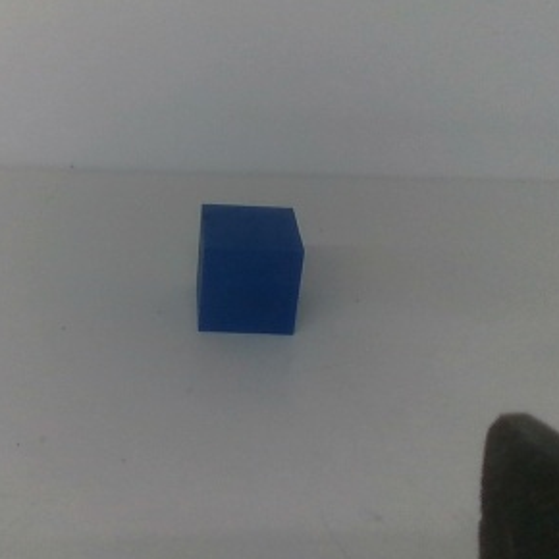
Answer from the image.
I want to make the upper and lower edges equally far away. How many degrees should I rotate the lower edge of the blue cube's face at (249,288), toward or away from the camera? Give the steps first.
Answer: Normal (right, down, forward): [0.07, 0.56, -0.83]
Result: Turn it 34° toward the camera.
